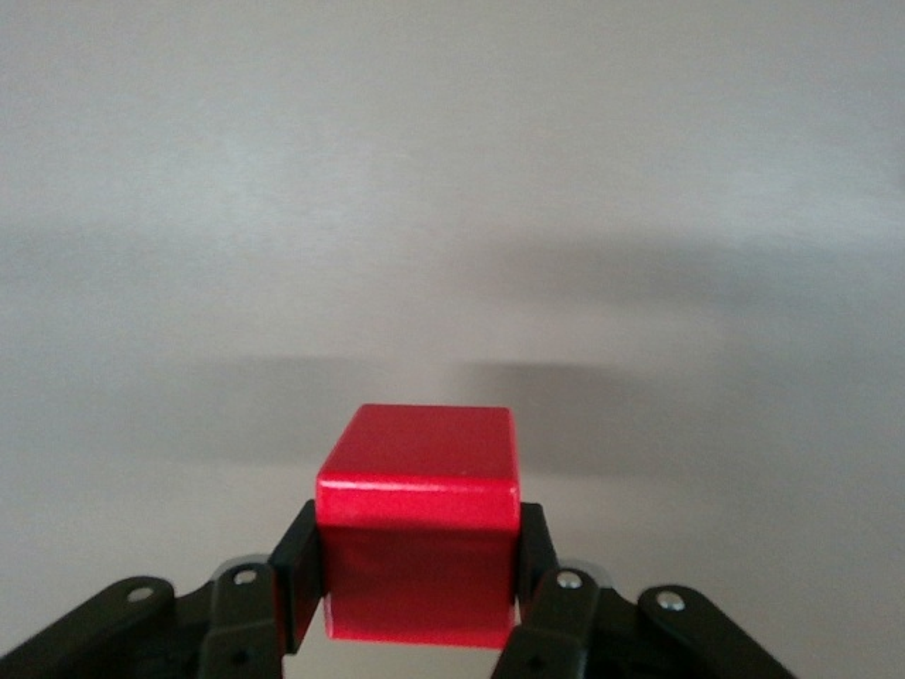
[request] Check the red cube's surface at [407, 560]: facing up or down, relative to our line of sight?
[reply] Down.
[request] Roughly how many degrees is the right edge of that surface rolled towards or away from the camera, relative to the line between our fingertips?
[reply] 3 degrees towards the camera.
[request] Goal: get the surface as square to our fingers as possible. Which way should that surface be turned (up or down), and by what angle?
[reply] Turn it 7 degrees up.
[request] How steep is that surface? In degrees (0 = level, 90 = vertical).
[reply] 1 degree.
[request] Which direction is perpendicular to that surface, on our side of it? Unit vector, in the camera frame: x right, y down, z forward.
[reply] x=-0.07, y=0.21, z=-0.98
